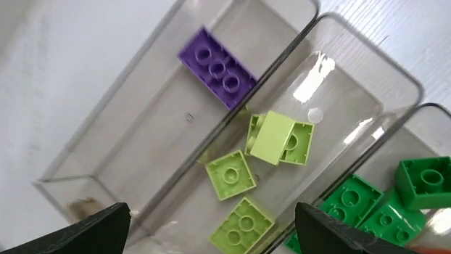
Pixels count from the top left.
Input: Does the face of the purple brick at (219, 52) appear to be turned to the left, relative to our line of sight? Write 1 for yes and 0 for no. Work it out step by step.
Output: Normal (right, down, forward): [-0.19, -0.07, -0.98]
Result: 1
